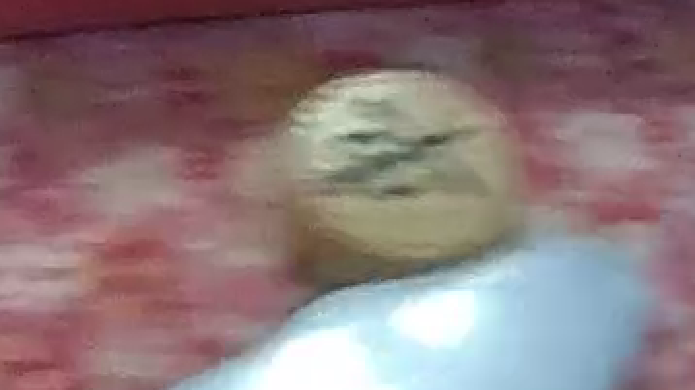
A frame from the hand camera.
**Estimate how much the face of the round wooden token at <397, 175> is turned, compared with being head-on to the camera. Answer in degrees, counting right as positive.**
10

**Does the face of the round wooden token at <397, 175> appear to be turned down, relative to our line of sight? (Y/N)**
N

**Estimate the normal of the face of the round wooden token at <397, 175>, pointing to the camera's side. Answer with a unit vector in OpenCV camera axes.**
(0.11, -0.56, -0.82)

